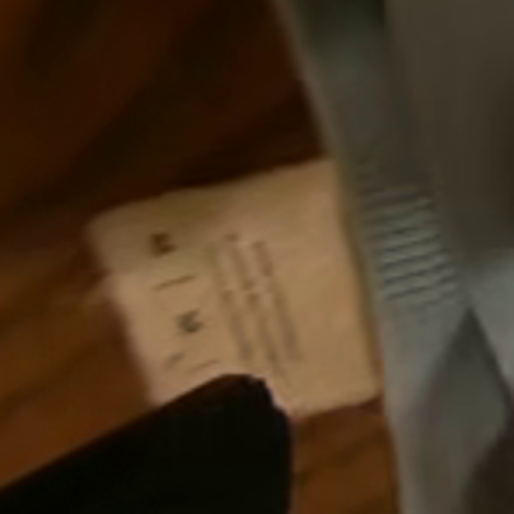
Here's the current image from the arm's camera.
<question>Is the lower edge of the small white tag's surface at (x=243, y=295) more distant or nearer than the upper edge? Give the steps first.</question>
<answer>Normal (right, down, forward): x=-0.26, y=0.38, z=-0.89
Result: more distant</answer>
